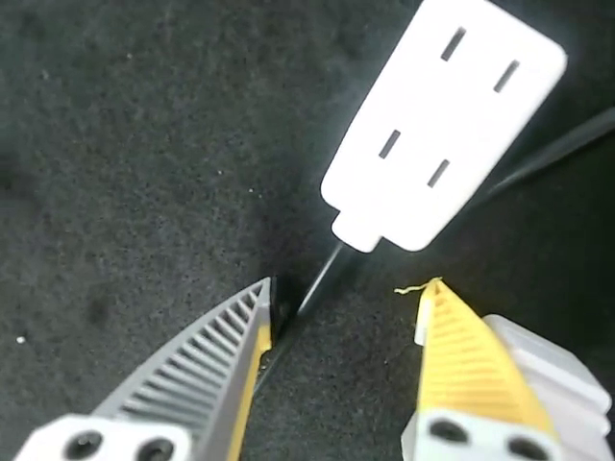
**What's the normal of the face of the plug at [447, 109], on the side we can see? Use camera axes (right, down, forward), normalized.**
[-0.15, 0.26, -0.95]

